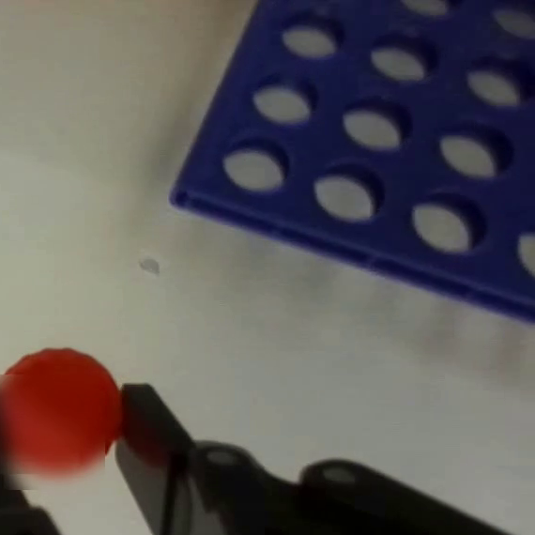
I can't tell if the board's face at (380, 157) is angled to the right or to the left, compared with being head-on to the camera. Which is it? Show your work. Normal (right, down, forward): x=0.27, y=-0.37, z=-0.89
Result: Right.
